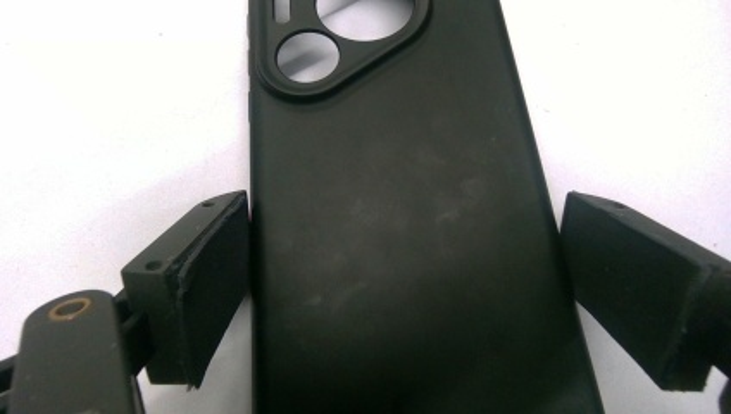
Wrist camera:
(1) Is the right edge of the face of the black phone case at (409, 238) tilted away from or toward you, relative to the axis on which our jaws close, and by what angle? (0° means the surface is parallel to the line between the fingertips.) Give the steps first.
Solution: Normal (right, down, forward): [-0.02, -0.23, -0.97]
Line between the fingertips: [1.00, 0.00, 0.00]
Result: toward by 1°
